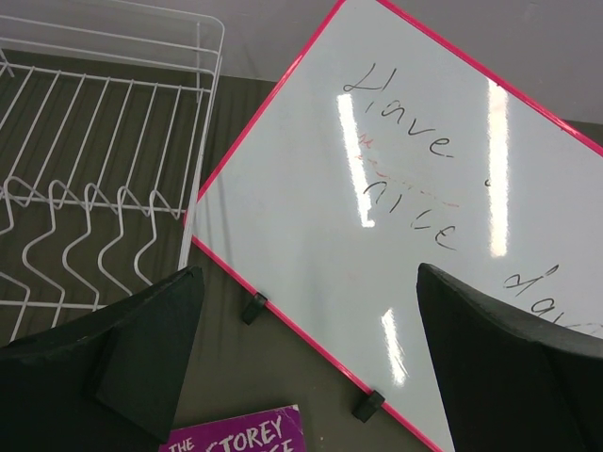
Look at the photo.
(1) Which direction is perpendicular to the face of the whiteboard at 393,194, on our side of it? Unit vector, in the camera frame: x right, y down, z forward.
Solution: [-0.21, 0.03, -0.98]
